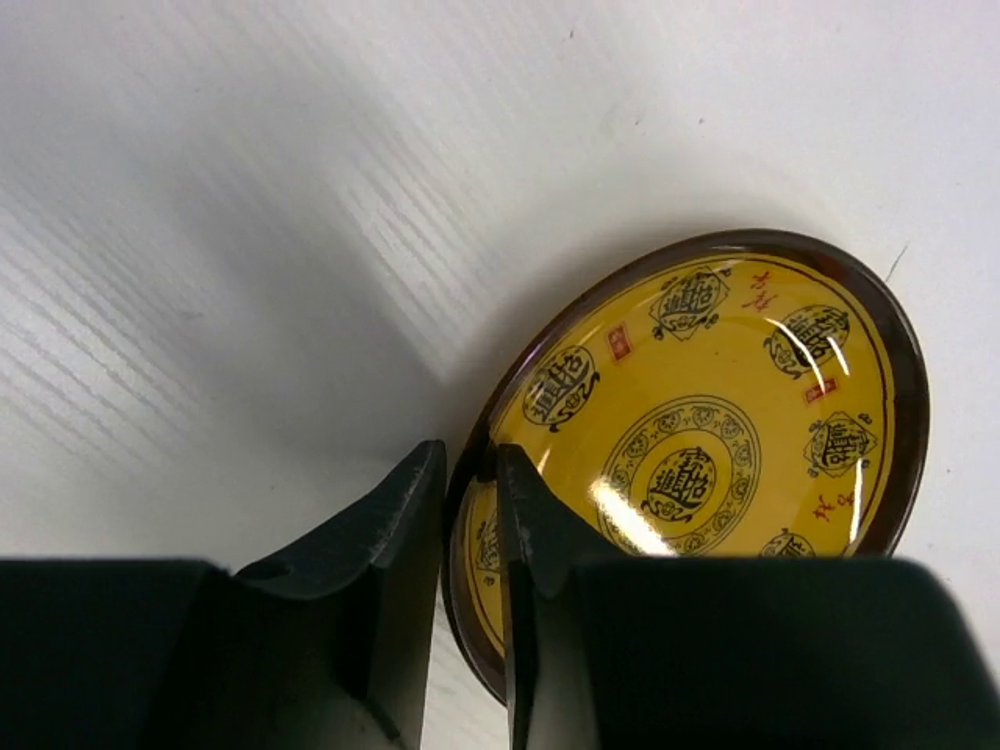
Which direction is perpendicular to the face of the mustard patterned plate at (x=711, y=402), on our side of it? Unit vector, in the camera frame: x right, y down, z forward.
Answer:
(0.29, 0.29, -0.91)
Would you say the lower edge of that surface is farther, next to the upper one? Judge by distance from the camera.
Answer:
Yes
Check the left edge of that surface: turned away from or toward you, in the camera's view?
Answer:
Toward
